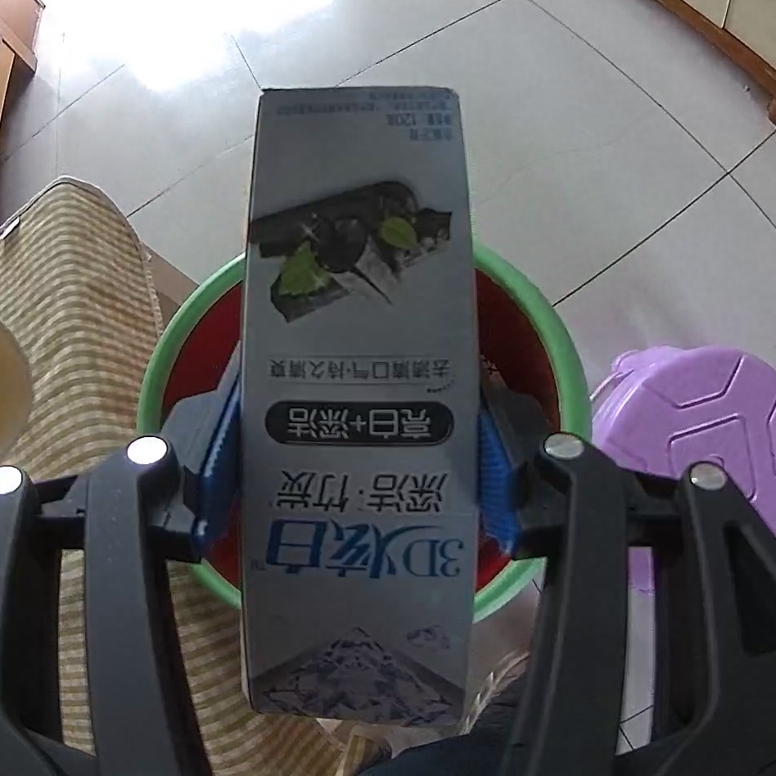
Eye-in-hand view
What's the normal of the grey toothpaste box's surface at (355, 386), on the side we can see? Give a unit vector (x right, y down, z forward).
[0.00, -0.02, -1.00]

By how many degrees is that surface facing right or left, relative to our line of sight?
Left by 4°.

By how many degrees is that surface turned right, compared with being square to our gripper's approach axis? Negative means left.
-5

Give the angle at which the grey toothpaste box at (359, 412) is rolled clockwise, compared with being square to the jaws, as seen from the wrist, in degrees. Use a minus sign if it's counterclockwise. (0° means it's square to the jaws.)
1

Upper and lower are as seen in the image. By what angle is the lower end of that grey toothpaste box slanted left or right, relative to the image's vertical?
Left by 1°.

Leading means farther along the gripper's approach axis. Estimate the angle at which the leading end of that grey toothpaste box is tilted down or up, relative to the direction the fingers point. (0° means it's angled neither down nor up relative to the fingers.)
Up by 55°.

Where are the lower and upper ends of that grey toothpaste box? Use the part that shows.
(354, 728) and (363, 86)

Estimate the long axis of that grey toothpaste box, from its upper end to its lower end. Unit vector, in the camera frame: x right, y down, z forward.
[0.00, 1.00, -0.03]

